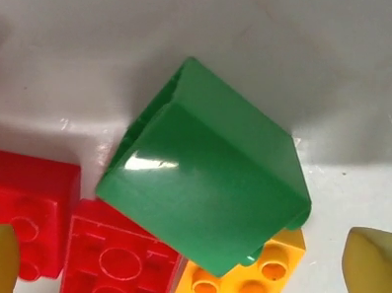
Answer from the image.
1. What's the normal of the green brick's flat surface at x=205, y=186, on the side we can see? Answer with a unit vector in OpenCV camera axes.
[-0.07, 0.48, -0.87]
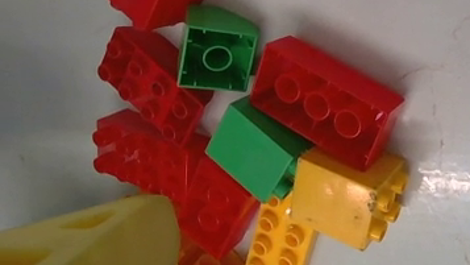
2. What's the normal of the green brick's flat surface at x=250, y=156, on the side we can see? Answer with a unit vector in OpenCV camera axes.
[-0.61, 0.34, -0.71]
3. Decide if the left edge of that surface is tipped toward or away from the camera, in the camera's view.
away
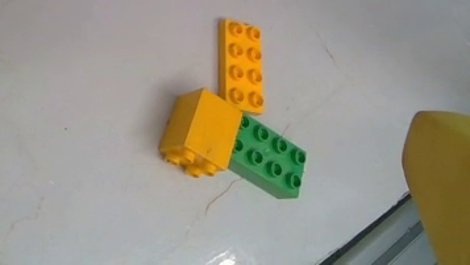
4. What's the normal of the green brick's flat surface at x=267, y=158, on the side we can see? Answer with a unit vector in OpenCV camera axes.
[0.59, -0.08, -0.80]
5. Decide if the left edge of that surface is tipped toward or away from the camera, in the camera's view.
toward
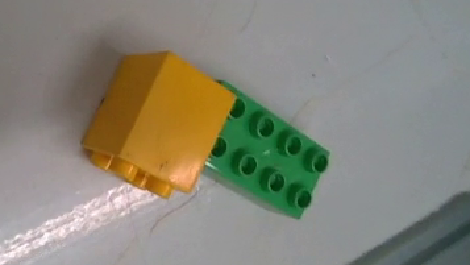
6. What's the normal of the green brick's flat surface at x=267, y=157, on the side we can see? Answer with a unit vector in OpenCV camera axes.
[0.63, 0.09, -0.77]
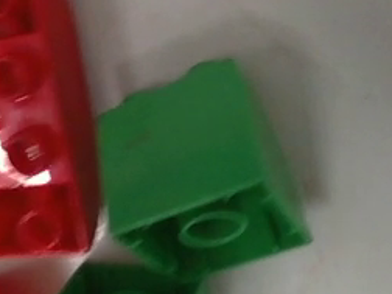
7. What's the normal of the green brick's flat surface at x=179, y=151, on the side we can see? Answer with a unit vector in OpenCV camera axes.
[-0.41, -0.48, -0.78]
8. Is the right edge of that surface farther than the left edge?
no
